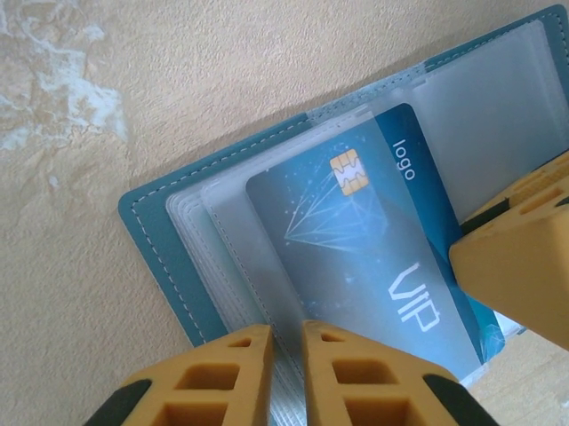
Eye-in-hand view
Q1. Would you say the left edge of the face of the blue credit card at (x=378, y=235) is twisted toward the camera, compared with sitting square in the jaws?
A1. Yes.

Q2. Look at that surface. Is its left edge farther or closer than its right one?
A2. Closer.

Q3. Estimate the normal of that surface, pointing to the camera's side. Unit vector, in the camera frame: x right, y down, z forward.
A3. x=0.22, y=0.06, z=-0.97

